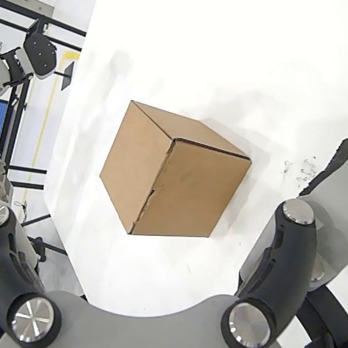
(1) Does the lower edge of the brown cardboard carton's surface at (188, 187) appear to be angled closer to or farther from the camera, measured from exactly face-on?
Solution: farther
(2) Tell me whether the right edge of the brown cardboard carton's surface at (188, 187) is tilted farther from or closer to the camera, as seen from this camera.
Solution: farther
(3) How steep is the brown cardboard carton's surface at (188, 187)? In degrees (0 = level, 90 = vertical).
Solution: 89°
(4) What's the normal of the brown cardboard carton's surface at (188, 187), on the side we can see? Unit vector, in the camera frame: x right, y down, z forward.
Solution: x=0.44, y=0.53, z=-0.72
